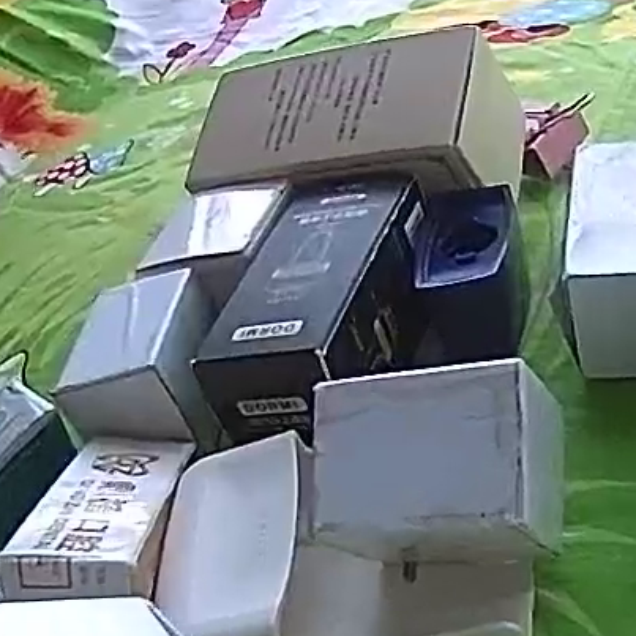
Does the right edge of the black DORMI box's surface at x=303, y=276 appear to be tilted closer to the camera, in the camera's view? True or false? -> true
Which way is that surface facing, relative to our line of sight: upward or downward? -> up
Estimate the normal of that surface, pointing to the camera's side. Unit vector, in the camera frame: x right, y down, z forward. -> (-0.35, -0.77, -0.54)
